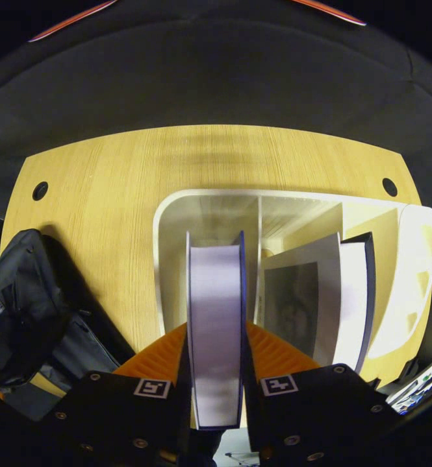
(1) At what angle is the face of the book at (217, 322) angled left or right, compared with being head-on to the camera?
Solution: Right by 2°
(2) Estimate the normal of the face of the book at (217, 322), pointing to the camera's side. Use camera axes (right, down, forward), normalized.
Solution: [0.02, -0.39, -0.92]
